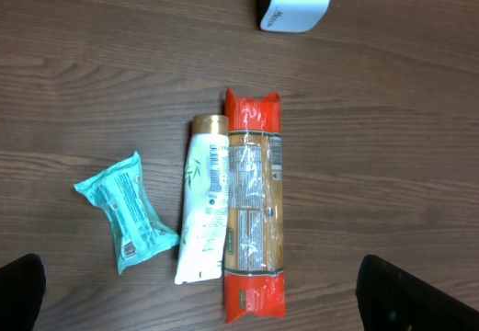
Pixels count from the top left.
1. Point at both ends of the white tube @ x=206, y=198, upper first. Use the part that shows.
x=213, y=114 and x=199, y=286
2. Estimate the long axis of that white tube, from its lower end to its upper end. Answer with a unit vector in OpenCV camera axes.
(0.08, -1.00, 0.06)
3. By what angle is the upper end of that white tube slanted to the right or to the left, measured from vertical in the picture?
5 degrees right.
